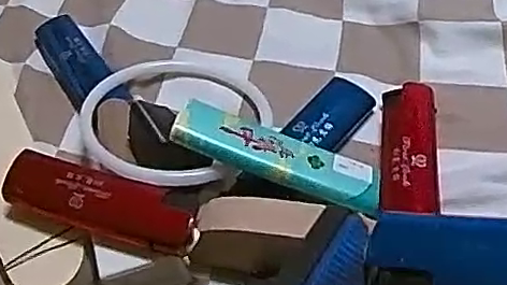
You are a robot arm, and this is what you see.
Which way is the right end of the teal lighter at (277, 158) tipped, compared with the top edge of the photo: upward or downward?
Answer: Down
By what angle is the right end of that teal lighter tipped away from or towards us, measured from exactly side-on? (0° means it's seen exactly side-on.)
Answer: Away by 2°
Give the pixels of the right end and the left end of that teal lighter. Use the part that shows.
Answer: (381, 196) and (175, 116)
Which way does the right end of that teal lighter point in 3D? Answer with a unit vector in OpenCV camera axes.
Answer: x=0.94, y=0.35, z=-0.01
